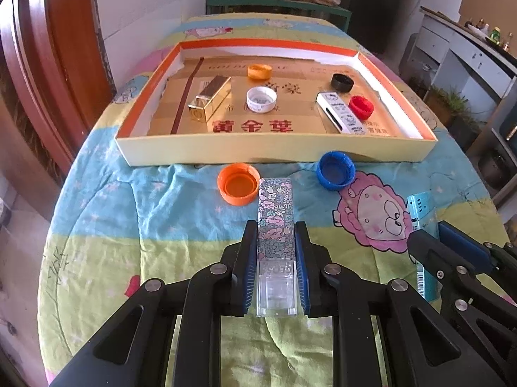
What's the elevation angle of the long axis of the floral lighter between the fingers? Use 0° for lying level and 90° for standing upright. 4°
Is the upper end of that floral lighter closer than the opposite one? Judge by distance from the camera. no
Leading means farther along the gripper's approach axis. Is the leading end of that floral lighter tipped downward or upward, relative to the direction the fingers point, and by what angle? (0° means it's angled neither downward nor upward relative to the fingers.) up by 41°
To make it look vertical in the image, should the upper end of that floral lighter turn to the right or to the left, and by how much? turn it right by 1°
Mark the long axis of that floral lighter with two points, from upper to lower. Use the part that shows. (x=275, y=178) and (x=277, y=316)
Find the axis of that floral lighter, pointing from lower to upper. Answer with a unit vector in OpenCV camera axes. x=0.03, y=-0.88, z=0.47
